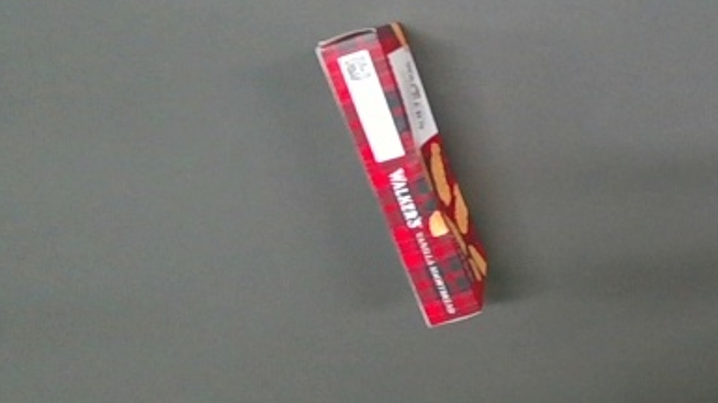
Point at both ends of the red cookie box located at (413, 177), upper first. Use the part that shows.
(359, 29) and (465, 318)

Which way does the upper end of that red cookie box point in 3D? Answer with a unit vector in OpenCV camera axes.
(-0.34, -0.94, -0.06)

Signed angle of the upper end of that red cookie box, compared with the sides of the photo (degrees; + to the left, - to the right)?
20

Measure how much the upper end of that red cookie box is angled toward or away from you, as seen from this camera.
3 degrees toward

